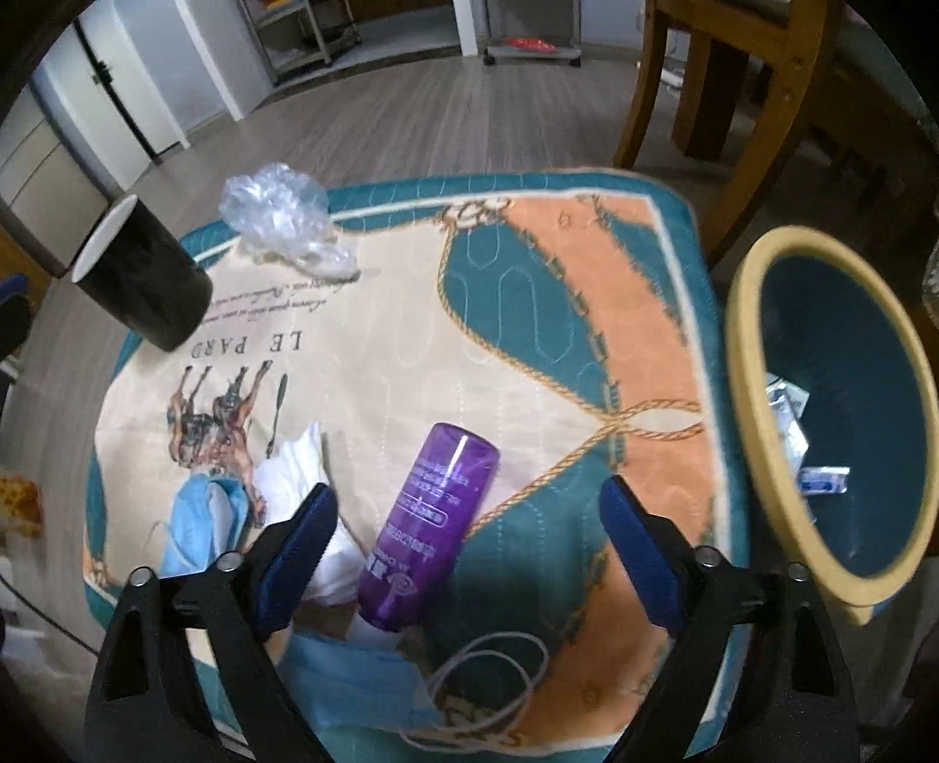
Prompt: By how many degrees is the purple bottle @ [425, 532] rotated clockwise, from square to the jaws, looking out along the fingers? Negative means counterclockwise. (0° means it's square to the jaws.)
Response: 28

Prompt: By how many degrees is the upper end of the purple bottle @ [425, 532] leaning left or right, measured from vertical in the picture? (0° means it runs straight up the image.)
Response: 25° right

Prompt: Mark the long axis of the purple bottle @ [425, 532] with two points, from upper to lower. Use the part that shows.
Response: [471, 432] and [379, 630]

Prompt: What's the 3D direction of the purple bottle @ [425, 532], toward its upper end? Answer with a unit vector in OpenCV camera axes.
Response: [0.40, -0.85, 0.33]

